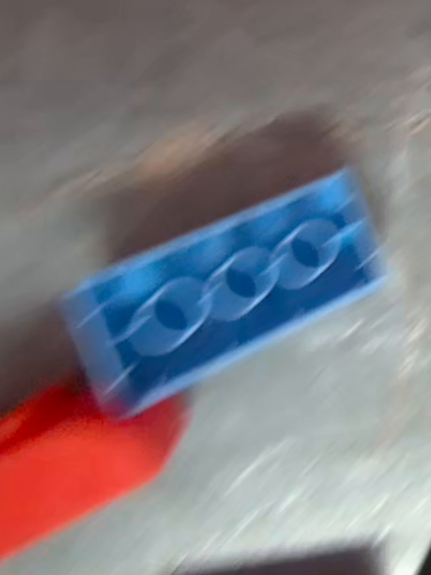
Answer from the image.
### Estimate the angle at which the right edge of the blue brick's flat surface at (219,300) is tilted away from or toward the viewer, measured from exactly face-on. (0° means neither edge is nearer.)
7° toward the viewer

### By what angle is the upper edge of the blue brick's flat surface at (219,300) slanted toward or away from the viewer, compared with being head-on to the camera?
9° toward the viewer

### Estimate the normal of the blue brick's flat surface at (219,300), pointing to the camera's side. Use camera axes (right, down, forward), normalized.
[-0.12, 0.13, -0.98]

